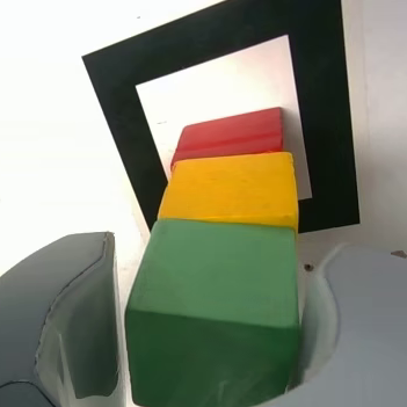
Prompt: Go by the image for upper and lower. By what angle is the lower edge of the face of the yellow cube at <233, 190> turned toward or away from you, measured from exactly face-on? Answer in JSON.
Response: {"direction": "toward", "degrees": 60}

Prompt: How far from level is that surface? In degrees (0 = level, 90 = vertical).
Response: 88°

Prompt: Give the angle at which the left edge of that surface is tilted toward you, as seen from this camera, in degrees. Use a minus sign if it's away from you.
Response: -6

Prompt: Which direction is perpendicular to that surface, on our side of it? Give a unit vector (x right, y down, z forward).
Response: x=-0.09, y=-0.85, z=-0.52

